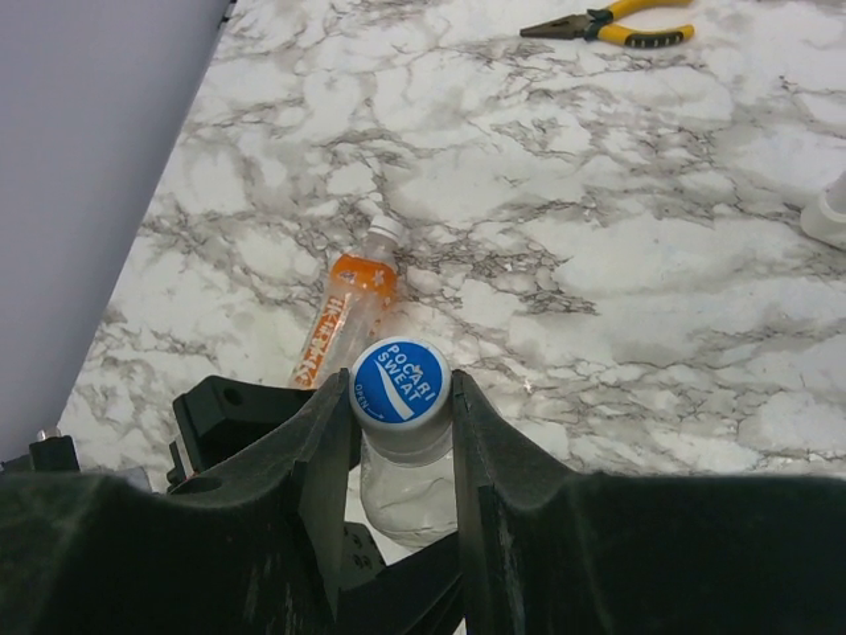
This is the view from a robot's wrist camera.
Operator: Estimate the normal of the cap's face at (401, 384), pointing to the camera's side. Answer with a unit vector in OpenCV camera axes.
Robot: [-0.09, -0.47, -0.88]
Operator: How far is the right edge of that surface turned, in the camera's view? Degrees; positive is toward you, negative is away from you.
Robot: 8
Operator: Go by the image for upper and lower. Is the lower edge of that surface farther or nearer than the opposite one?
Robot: nearer
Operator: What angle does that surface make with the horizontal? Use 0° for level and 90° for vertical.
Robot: 18°
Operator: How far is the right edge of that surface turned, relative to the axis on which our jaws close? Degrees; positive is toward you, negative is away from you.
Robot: 4
